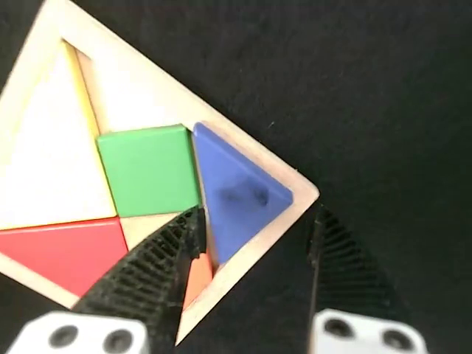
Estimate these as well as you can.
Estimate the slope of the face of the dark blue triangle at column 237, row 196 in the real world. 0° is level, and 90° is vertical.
5°.
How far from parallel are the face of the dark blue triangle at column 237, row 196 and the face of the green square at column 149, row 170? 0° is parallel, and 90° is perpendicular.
4°.
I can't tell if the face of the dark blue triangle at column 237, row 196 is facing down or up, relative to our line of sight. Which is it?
Down.
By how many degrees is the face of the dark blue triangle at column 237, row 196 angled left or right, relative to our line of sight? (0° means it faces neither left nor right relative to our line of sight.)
5° left.
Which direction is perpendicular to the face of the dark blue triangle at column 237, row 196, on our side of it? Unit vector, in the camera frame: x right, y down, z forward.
(-0.08, 0.43, -0.90)
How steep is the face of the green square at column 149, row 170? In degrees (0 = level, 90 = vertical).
2°.
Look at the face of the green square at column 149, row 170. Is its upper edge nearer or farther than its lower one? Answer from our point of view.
Nearer.
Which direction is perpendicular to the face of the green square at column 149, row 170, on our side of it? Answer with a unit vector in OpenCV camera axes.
(-0.02, 0.40, -0.92)
